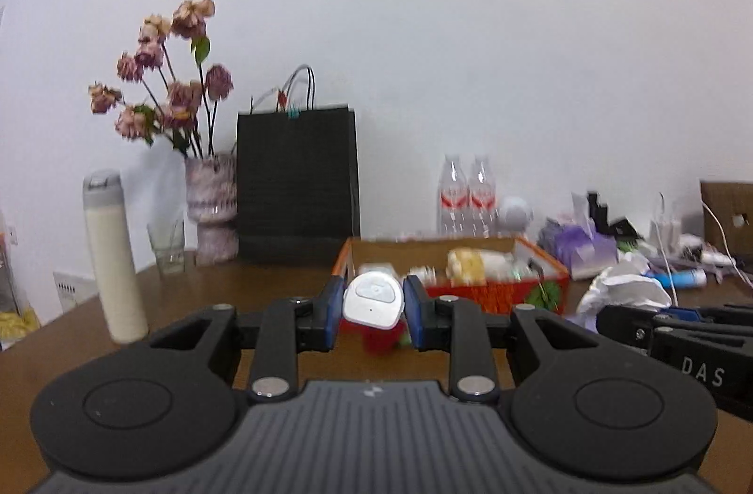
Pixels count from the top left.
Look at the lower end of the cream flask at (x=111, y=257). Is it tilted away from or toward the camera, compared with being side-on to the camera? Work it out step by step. Ends: lower (x=132, y=342); upper (x=100, y=170)
Axis, upper to lower (right, down, forward): [0.00, 0.96, 0.29]
Result: Away
